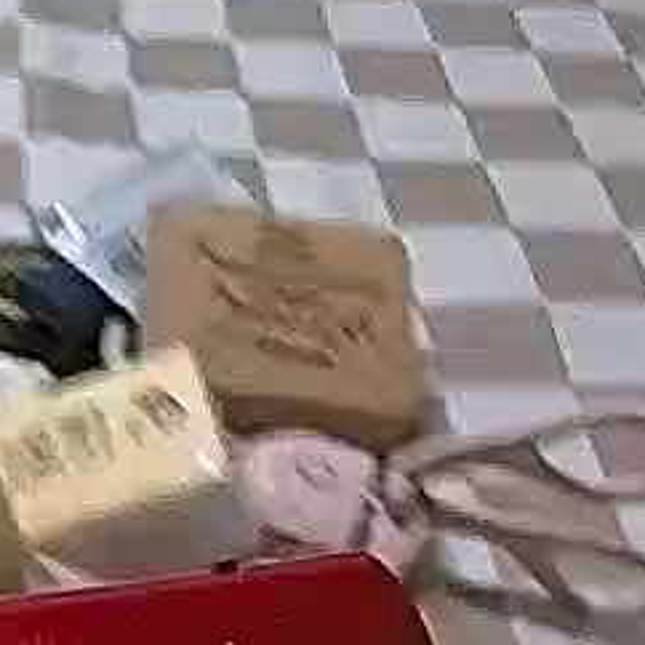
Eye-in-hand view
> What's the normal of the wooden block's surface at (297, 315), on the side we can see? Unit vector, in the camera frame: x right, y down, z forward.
[0.28, -0.60, -0.75]
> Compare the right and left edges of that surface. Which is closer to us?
left
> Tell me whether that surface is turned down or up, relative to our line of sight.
up
